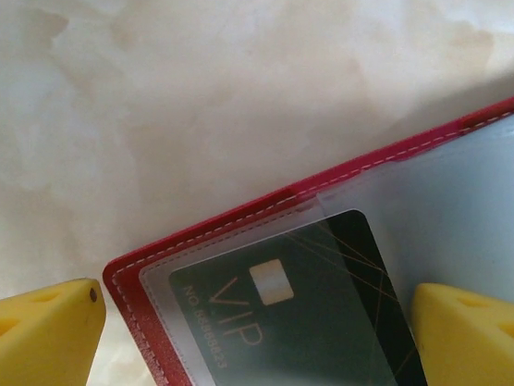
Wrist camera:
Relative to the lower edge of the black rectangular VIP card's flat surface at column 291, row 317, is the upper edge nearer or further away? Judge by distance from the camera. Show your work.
Normal (right, down, forward): (-0.09, 0.22, -0.97)
Result: Nearer

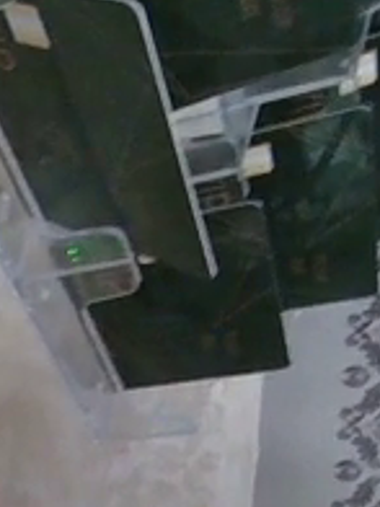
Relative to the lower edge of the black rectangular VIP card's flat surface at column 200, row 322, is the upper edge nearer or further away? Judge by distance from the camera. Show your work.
Normal (right, down, forward): (0.09, 0.80, -0.60)
Result: Nearer

